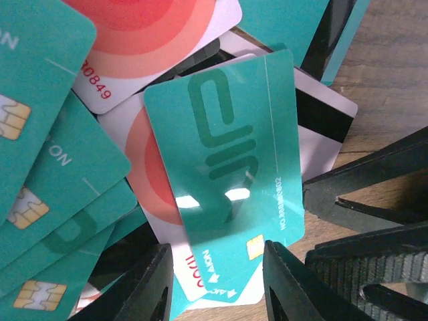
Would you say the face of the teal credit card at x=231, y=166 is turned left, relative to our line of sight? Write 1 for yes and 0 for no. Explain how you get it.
Normal (right, down, forward): x=0.43, y=0.30, z=-0.85
Result: 0
